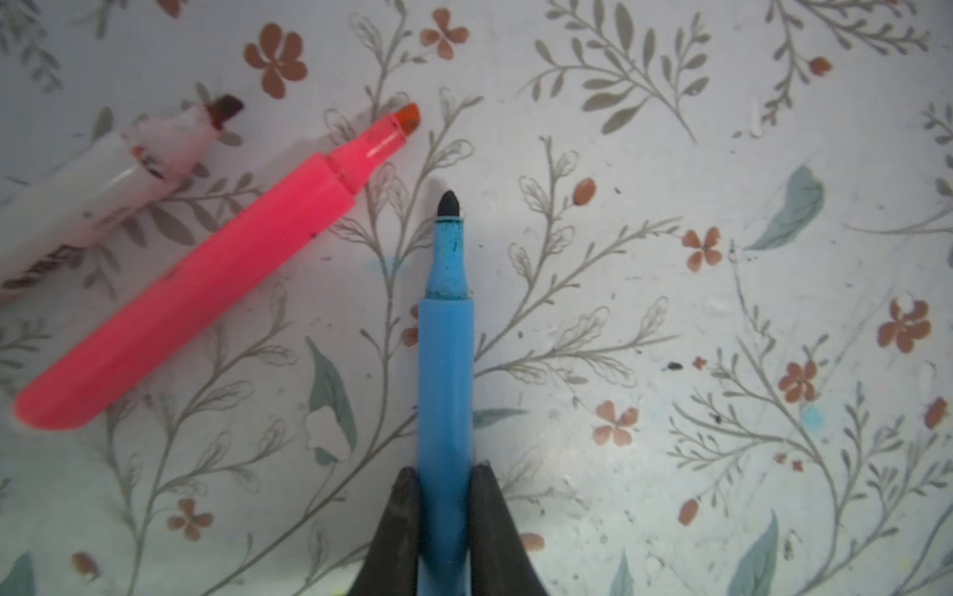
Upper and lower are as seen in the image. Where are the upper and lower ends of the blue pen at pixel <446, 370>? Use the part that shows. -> <447, 191> and <442, 595>
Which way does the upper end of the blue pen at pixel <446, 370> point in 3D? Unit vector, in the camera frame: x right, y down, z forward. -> [0.01, -1.00, 0.01]
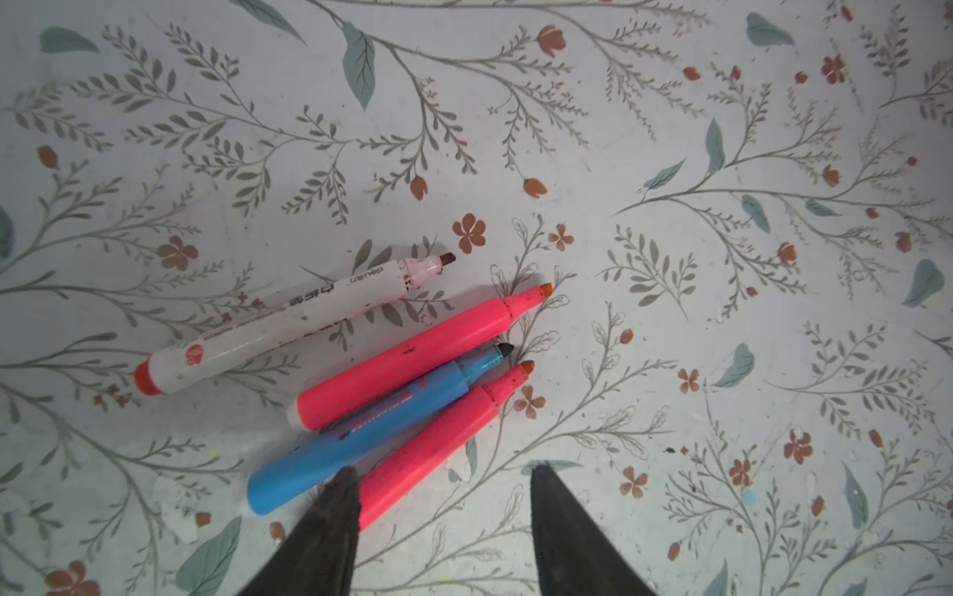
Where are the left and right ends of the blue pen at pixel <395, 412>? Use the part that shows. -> <247, 501> and <510, 342>
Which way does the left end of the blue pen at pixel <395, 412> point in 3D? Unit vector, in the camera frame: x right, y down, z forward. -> [-0.86, 0.46, -0.23]
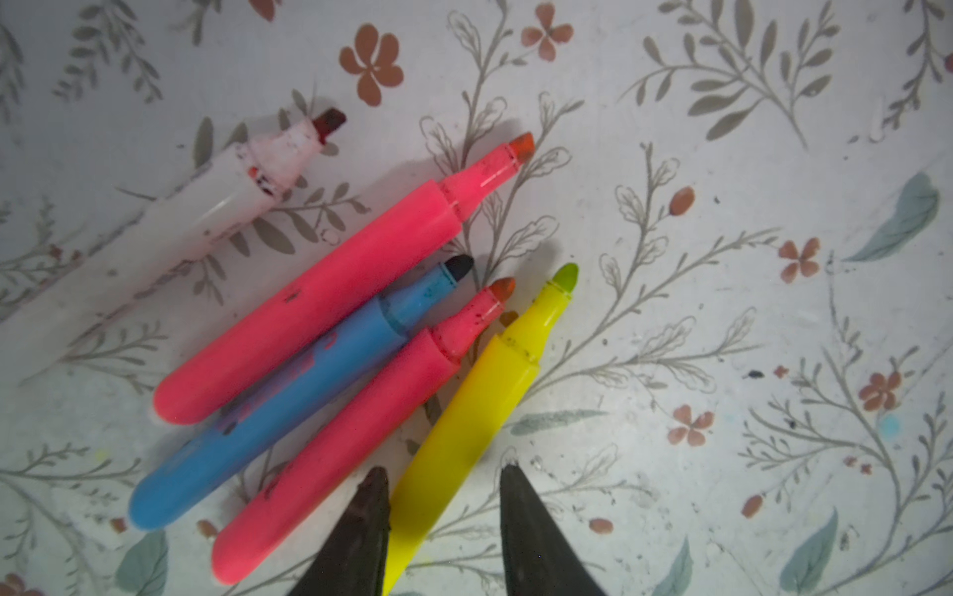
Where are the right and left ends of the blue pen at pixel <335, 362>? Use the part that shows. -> <470, 256> and <131, 521>
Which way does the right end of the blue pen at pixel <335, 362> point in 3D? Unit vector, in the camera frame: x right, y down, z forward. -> [0.81, -0.59, -0.03]
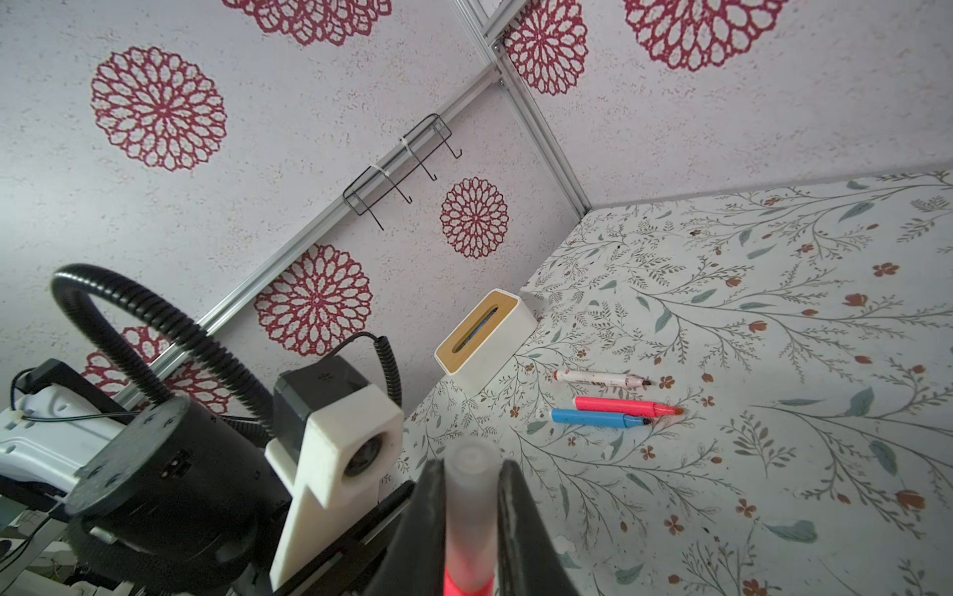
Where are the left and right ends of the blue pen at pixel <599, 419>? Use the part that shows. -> <551, 415> and <650, 423>
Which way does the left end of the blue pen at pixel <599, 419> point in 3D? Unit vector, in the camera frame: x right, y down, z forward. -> [-0.69, 0.17, 0.71]
